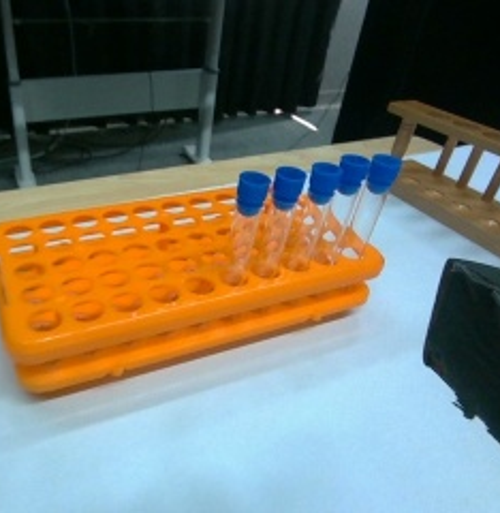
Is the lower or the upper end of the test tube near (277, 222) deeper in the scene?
Lower.
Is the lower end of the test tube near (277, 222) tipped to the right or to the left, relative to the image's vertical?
Left.
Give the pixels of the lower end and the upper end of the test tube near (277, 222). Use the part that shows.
(263, 277) and (292, 167)
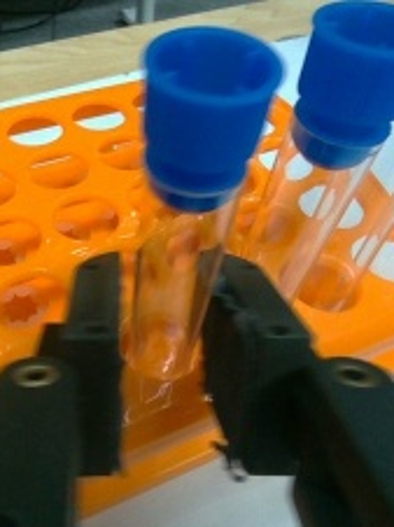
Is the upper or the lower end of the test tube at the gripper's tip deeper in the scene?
Lower.
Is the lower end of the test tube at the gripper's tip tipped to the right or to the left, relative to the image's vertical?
Left.
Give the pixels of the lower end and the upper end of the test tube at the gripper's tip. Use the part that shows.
(144, 419) and (225, 29)
